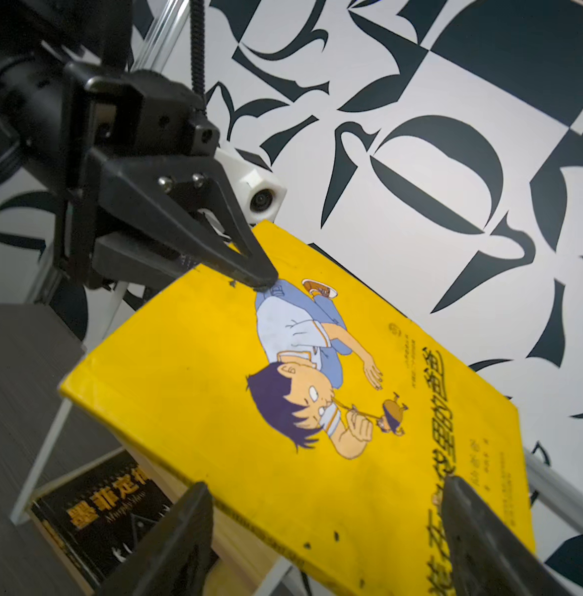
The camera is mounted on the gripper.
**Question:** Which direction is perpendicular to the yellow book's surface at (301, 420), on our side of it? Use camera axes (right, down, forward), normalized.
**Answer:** (0.43, -0.60, -0.67)

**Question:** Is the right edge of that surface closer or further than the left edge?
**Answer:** further

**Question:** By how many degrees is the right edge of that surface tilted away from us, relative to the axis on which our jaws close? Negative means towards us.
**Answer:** 30

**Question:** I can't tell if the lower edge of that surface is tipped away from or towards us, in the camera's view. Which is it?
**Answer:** towards us

